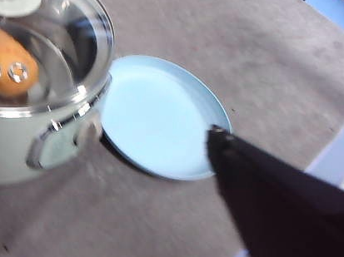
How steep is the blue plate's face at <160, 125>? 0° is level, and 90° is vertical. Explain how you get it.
Normal (right, down, forward): (0.41, -0.56, -0.72)
Up: (0.42, -0.56, -0.72)
Result: 0 degrees
